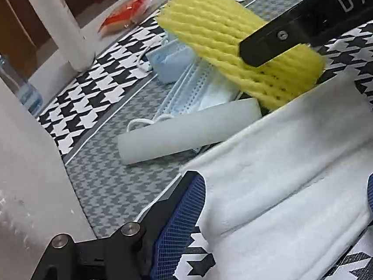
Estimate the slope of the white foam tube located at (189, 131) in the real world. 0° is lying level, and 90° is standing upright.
4°
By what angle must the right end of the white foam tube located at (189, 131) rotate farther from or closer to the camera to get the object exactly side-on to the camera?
turn it 24° farther from the camera
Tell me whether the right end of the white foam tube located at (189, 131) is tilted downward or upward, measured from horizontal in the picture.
upward
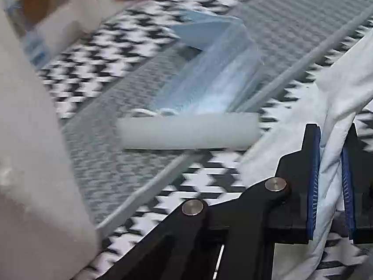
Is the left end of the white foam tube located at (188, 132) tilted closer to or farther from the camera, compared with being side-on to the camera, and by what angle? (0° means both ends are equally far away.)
22° farther from the camera
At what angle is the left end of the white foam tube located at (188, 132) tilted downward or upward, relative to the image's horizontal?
0°
